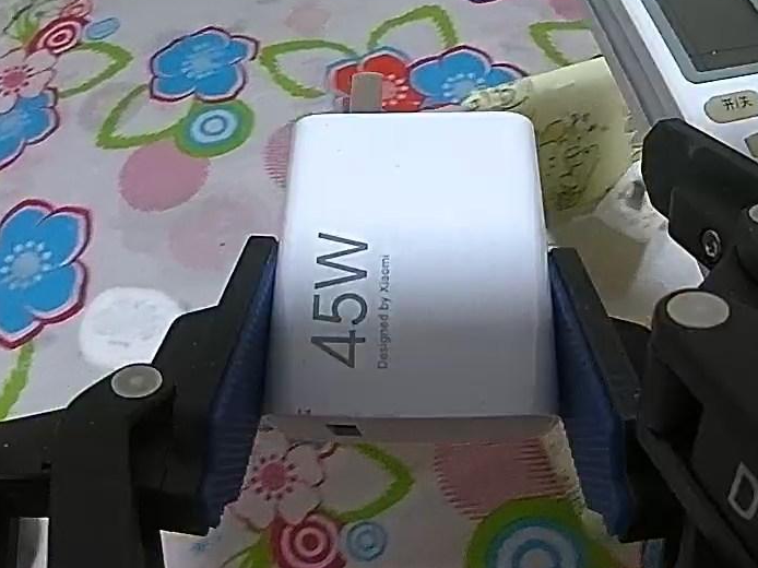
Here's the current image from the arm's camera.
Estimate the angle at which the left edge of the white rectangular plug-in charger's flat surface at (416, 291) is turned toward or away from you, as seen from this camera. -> 1 deg away.
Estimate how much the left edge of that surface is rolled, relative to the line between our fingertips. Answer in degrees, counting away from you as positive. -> 2
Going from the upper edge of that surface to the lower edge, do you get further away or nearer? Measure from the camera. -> Nearer.
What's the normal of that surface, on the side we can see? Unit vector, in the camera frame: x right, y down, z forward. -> (-0.06, -0.34, -0.94)
